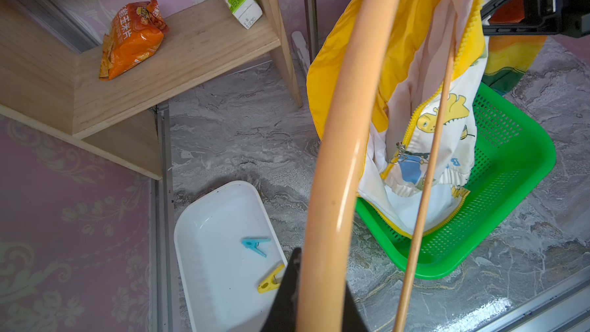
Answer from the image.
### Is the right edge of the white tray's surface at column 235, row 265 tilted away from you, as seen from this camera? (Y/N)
N

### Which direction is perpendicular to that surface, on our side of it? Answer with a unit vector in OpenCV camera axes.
x=-0.14, y=-0.35, z=-0.93

